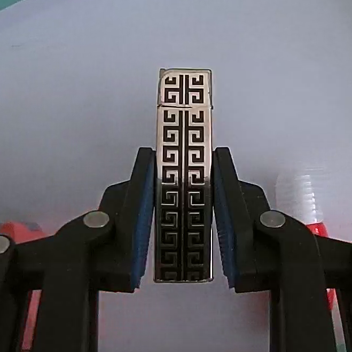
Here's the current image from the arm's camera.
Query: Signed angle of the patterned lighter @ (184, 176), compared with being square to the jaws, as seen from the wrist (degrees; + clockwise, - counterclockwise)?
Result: -1
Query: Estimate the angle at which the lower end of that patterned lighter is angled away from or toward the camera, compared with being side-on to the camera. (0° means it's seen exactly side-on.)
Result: 4 degrees toward the camera.
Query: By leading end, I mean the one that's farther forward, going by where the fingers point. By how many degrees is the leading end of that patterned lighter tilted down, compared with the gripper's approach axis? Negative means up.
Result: -53
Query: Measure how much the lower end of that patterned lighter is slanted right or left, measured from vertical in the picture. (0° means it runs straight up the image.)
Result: 1 degree right.
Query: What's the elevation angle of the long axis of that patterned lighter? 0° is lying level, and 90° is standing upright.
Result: 4 degrees.
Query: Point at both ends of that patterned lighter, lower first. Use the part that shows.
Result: (185, 283) and (183, 68)
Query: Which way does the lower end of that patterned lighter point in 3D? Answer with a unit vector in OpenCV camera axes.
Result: (0.01, 1.00, -0.07)
